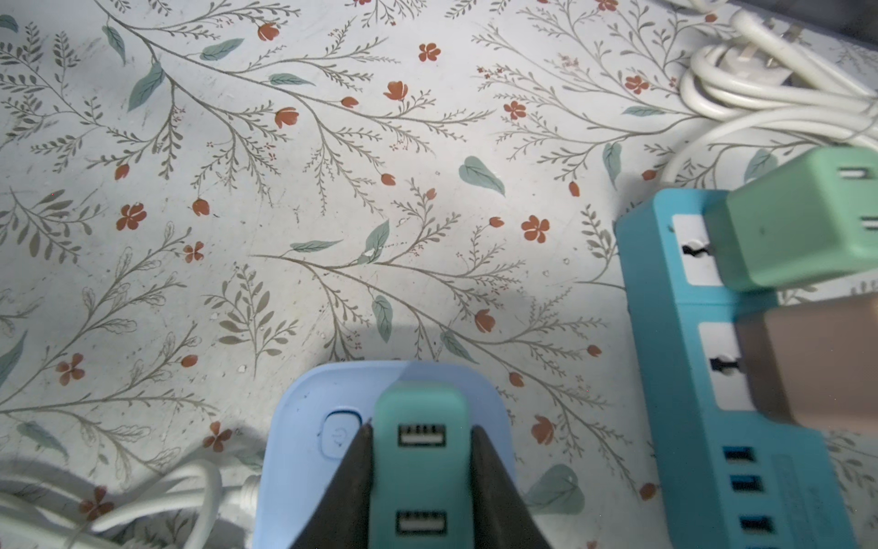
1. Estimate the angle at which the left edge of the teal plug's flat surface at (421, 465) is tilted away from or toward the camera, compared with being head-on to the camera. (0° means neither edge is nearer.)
0 deg
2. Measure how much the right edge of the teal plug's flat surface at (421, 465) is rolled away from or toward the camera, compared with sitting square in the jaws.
0 deg
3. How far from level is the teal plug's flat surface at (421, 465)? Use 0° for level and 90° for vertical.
1 deg
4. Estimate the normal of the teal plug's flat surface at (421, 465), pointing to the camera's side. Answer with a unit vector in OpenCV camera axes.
(0.06, -0.27, -0.96)
